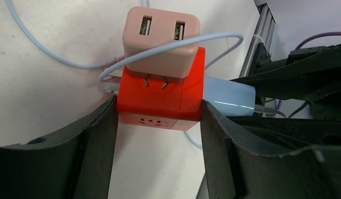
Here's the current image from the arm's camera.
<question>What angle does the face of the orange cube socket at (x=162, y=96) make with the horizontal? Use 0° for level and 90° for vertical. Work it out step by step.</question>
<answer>Normal (right, down, forward): x=0.11, y=-0.19, z=-0.98
Up: x=0.72, y=-0.12, z=-0.68
Result: 40°.</answer>
